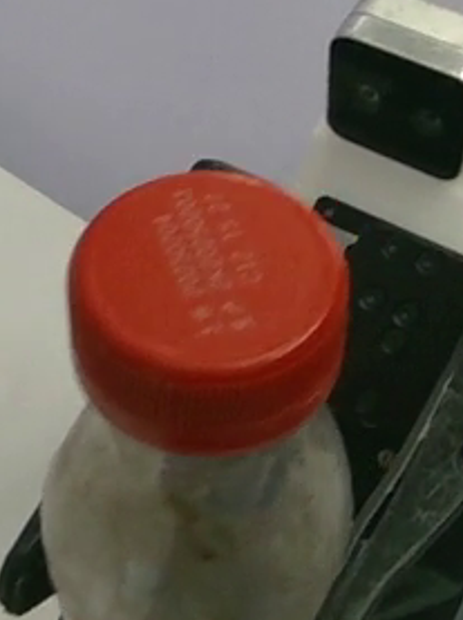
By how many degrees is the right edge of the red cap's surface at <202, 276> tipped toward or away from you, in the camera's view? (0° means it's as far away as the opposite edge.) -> 1 deg away
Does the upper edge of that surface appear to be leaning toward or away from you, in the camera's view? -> away
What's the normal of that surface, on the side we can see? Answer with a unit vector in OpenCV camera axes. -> (0.03, -0.60, -0.80)
